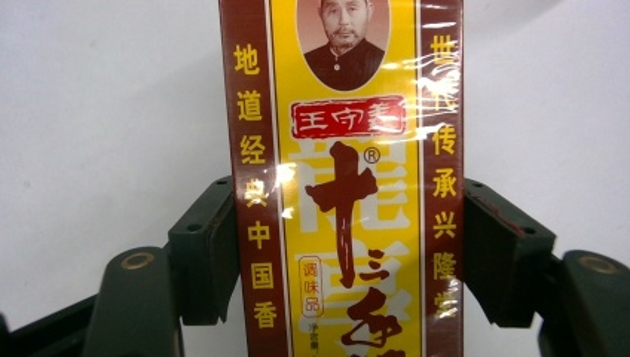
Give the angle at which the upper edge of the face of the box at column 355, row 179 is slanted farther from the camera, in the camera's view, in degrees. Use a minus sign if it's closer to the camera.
-7
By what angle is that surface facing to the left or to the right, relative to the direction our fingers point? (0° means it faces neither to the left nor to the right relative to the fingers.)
1 degree right
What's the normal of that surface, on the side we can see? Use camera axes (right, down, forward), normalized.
(0.01, 0.11, -0.99)
